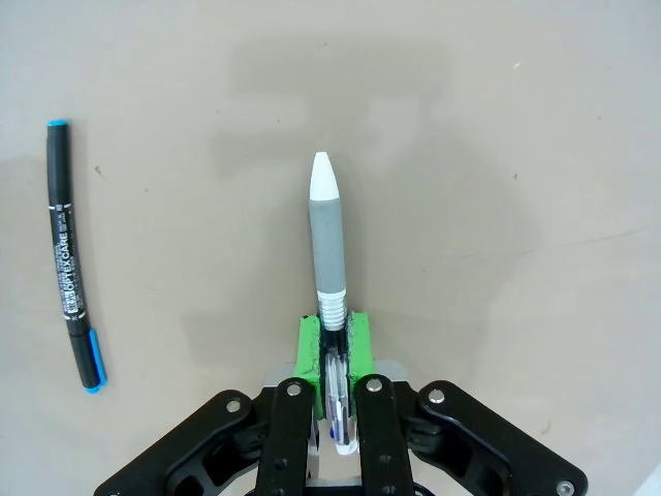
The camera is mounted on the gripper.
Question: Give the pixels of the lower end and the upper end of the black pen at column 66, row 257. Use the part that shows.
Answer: column 97, row 392 and column 57, row 120

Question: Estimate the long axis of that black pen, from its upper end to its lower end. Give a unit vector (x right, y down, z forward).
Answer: x=-0.08, y=0.95, z=0.31

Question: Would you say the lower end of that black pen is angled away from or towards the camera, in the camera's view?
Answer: Away from the camera.

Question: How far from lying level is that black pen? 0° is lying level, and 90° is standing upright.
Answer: 0 degrees.

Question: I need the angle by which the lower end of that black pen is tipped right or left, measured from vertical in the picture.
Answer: Right by 8 degrees.

